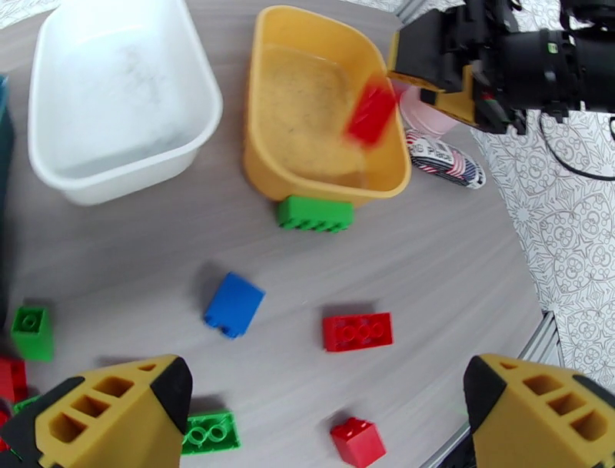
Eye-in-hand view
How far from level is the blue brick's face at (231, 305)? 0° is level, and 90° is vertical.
1°
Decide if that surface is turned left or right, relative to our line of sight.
Right
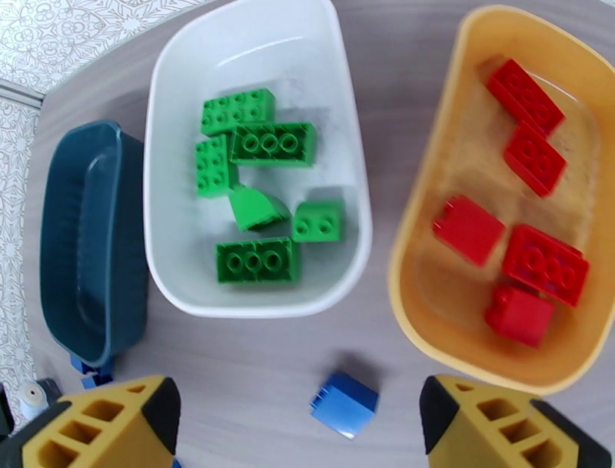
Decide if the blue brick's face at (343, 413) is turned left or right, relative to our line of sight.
Left
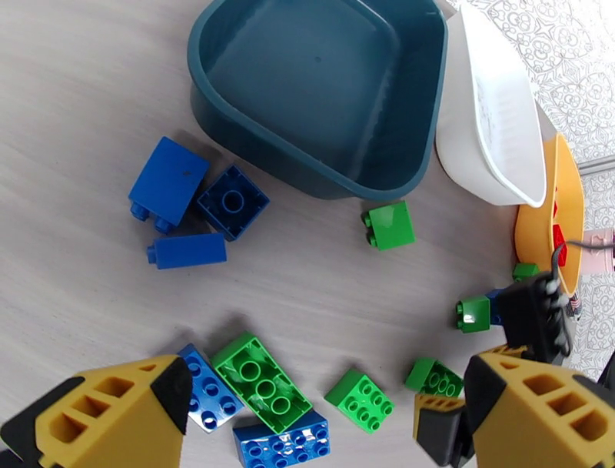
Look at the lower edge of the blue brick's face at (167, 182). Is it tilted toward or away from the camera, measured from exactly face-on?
Toward the camera
